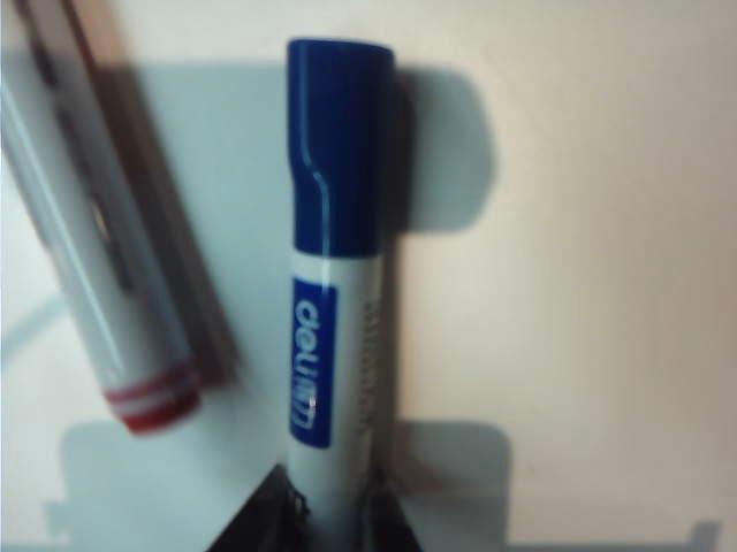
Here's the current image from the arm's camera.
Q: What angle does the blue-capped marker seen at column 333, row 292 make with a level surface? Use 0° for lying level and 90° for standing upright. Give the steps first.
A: Ends: lower column 320, row 551; upper column 345, row 41
Axis, upper to lower (right, down, forward): (-0.06, 0.97, 0.24)
Up: (-0.04, 0.26, -0.96)
Result: 1°
